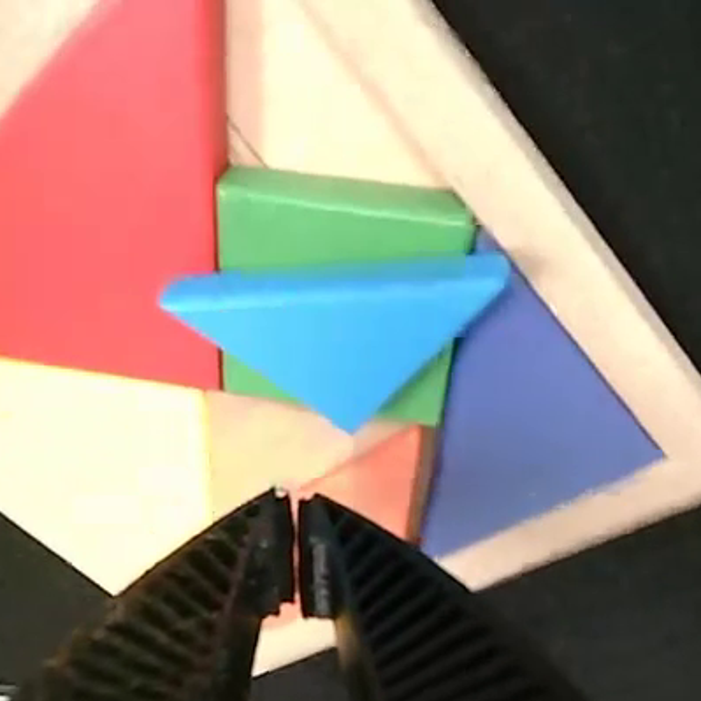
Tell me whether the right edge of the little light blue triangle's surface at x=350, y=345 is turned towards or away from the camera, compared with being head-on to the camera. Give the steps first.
Normal (right, down, forward): (-0.13, 0.59, -0.80)
Result: towards the camera
